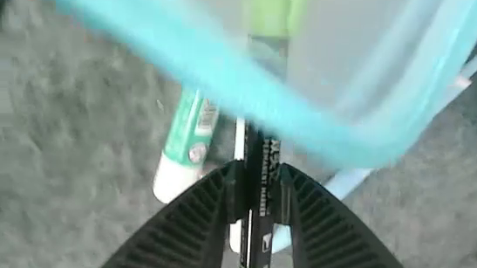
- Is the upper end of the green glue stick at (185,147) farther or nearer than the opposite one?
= nearer
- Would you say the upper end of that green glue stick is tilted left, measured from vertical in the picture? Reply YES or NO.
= NO
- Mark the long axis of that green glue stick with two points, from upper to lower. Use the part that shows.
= (205,93) and (164,203)
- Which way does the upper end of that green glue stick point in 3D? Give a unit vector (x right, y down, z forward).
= x=0.35, y=-0.86, z=-0.36
